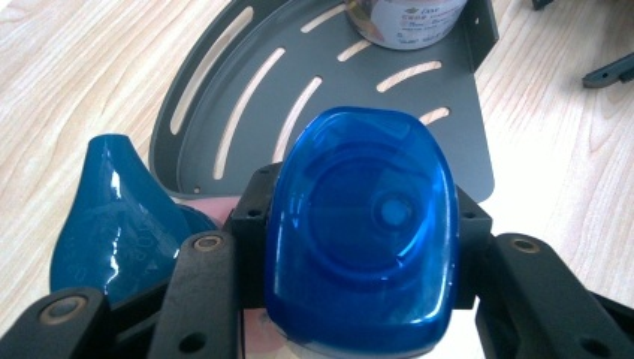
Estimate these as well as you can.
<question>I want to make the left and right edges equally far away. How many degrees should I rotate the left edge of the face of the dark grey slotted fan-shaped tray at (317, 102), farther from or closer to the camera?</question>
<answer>turn it closer to the camera by 2 degrees</answer>
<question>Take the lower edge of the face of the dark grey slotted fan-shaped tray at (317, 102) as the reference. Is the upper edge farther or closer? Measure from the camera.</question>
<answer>farther</answer>
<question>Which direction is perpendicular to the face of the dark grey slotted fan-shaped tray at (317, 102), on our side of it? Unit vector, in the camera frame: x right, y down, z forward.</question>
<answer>(-0.03, -0.28, -0.96)</answer>
